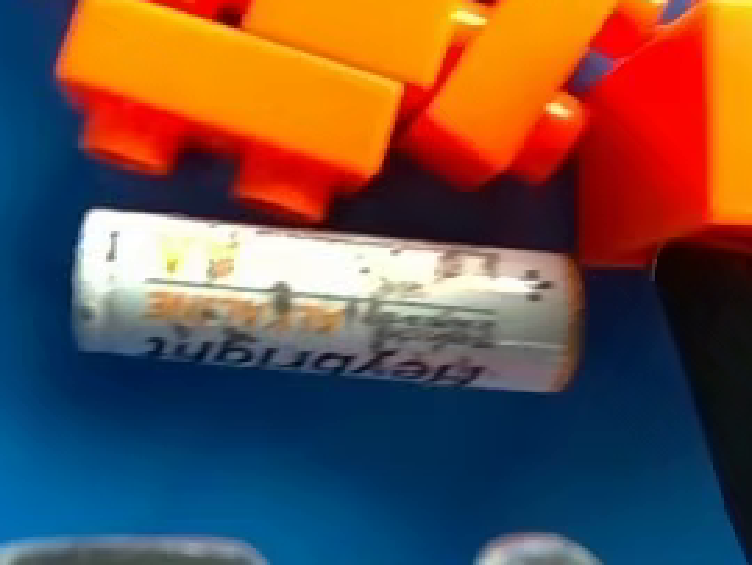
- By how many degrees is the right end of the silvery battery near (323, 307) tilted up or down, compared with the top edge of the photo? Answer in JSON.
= {"direction": "down", "degrees": 5}
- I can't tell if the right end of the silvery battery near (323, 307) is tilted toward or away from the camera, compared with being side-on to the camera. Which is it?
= away
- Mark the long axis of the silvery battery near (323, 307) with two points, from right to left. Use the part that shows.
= (581, 329) and (73, 285)
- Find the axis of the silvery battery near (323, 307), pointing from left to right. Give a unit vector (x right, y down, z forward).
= [0.97, 0.09, 0.21]
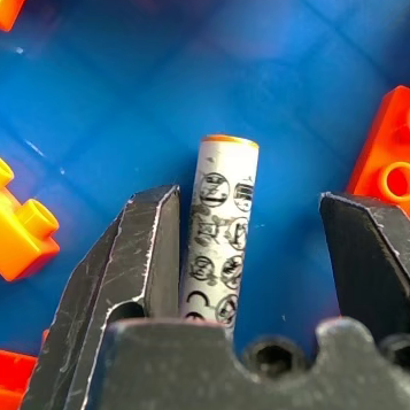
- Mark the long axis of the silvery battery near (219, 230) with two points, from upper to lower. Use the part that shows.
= (232, 136) and (206, 328)
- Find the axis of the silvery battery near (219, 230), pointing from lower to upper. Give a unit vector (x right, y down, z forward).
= [0.14, -0.99, 0.02]
